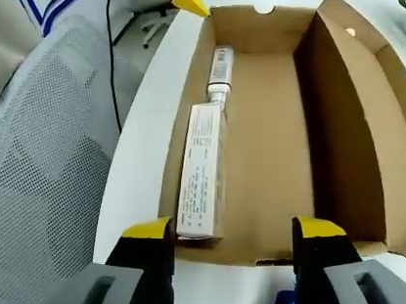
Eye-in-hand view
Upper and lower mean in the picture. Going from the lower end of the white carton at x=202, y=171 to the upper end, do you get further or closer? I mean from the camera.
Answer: Further.
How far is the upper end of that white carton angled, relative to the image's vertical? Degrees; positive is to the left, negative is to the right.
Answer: -5
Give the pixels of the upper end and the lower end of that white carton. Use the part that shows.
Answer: x=209, y=102 and x=197, y=239
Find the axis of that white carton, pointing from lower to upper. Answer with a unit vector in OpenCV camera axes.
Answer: [0.09, -0.91, 0.40]
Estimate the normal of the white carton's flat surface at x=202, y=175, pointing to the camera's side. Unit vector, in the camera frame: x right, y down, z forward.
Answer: [-0.14, -0.42, -0.90]
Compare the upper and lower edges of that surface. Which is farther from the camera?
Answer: The upper edge.
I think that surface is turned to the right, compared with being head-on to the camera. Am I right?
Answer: No.
